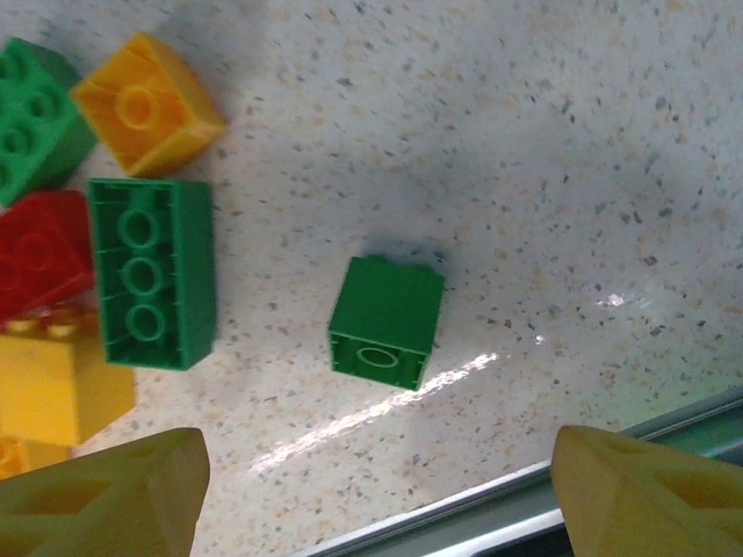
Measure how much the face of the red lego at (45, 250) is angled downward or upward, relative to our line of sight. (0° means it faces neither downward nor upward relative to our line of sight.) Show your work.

Normal (right, down, forward): [-0.12, 0.14, -0.98]
Result: 7 deg downward.

